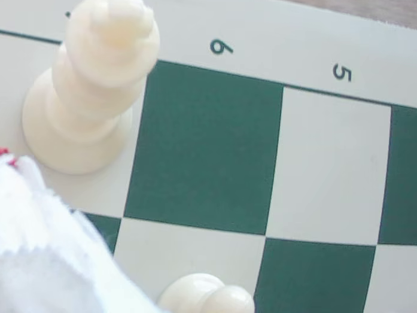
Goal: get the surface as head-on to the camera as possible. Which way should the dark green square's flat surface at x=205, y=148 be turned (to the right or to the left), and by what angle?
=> turn it 17° to the left
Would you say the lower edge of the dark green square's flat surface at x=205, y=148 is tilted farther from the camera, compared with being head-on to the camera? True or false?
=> false
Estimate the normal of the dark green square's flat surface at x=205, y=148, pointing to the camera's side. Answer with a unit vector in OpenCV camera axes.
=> (0.29, -0.19, -0.94)
